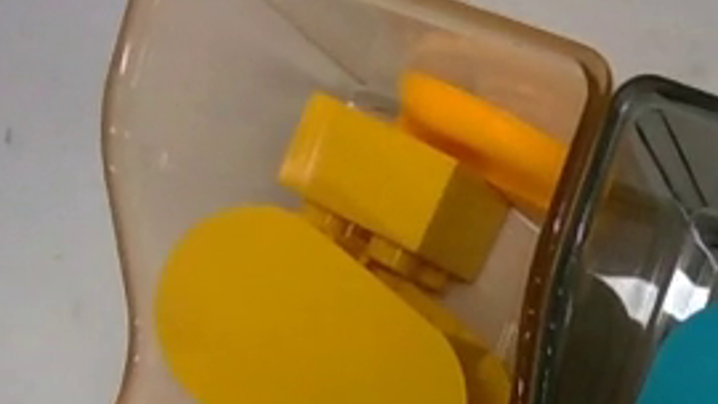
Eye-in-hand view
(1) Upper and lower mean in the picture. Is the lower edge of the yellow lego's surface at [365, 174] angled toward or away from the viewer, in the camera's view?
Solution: toward
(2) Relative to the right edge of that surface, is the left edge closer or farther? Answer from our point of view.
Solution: farther
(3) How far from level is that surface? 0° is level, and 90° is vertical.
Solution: 3 degrees
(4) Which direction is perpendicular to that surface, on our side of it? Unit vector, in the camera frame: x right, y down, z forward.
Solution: (-0.38, -0.26, -0.89)
